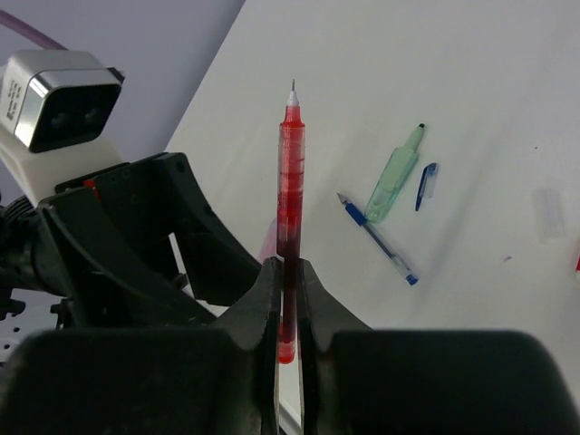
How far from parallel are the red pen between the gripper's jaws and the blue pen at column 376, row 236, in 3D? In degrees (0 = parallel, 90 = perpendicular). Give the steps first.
Ends: upper column 293, row 80; lower column 287, row 363
Axis, lower to upper (right, down, forward): [0.02, -0.97, -0.25]
Other ends: upper column 337, row 193; lower column 416, row 282
Other axis, lower to upper: [-0.46, -0.66, 0.59]
Result: 61°

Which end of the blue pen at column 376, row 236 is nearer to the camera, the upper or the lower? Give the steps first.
Ends: lower column 416, row 282; upper column 337, row 193
Axis, upper to lower (right, down, forward): [0.46, 0.66, -0.59]
Result: lower

